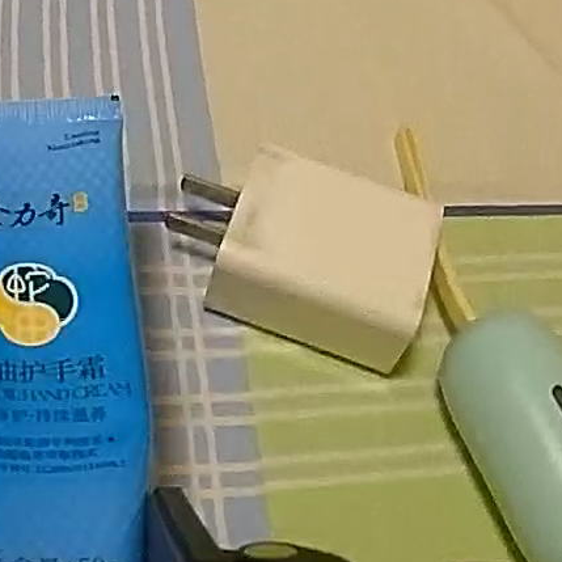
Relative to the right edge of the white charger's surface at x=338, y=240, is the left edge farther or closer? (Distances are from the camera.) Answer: closer
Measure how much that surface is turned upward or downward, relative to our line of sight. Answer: up by 32°
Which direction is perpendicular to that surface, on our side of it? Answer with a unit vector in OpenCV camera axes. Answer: [0.21, -0.48, -0.85]
